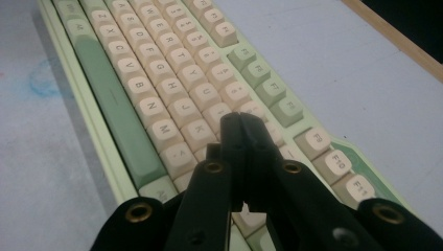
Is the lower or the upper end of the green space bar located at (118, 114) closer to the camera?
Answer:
Lower
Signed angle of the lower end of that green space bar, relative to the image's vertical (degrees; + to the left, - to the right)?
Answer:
-25
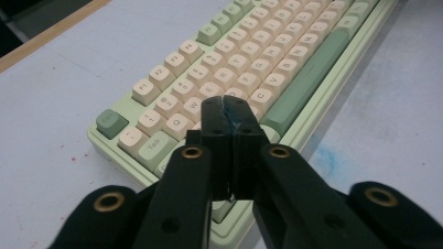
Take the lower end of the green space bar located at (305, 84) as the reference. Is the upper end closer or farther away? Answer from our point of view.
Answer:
Farther away
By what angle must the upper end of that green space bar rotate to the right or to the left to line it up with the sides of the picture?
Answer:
Turn it 36° left
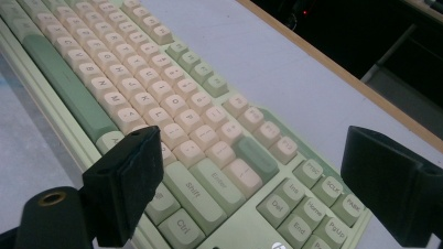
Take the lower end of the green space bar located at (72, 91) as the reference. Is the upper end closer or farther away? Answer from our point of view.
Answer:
Farther away
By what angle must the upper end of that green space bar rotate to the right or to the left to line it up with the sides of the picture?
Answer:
Turn it 36° right
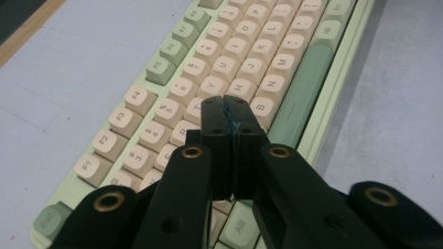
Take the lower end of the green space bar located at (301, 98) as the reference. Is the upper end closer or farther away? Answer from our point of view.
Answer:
Farther away
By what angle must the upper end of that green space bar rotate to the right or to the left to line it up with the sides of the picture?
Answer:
Turn it 24° left
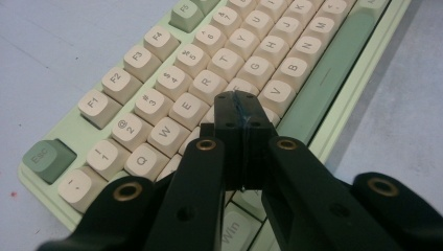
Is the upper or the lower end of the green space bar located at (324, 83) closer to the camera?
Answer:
Lower
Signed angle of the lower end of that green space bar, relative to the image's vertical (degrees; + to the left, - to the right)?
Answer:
31
